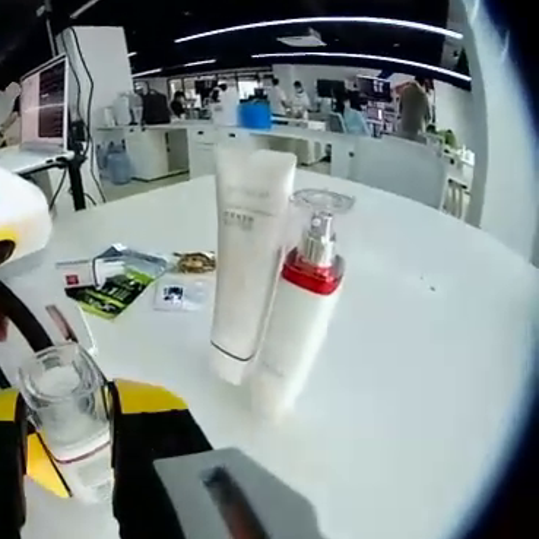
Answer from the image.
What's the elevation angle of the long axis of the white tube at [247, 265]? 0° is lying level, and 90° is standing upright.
85°.
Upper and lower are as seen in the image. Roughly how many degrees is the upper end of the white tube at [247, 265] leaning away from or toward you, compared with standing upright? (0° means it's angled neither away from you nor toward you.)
5° away from me.
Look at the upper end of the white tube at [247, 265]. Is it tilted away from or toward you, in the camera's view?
Toward me.
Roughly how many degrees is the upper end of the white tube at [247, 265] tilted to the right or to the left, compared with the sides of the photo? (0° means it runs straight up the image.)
6° to the right.
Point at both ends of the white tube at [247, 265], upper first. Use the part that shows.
[251, 147] and [226, 381]
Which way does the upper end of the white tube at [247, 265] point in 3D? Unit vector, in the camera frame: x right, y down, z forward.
[0.13, -0.91, -0.40]
